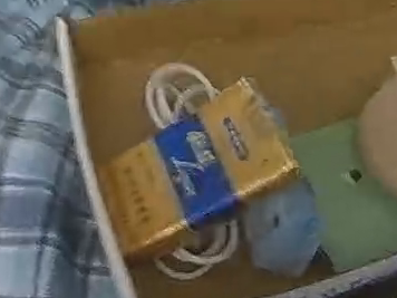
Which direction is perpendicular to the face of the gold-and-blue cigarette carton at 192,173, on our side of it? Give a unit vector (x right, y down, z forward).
[-0.44, -0.34, -0.83]
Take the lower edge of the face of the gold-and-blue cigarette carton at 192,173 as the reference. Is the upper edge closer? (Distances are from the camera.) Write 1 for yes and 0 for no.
0
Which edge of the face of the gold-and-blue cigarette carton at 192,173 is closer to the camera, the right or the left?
right
